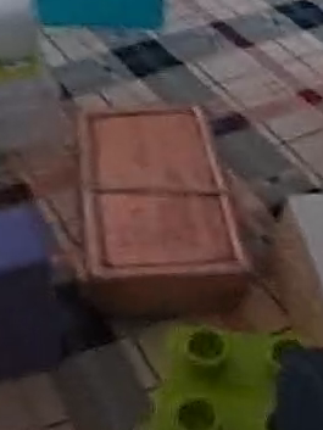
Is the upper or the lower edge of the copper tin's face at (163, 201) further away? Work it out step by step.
Normal (right, down, forward): (0.06, -0.72, -0.69)
Result: upper

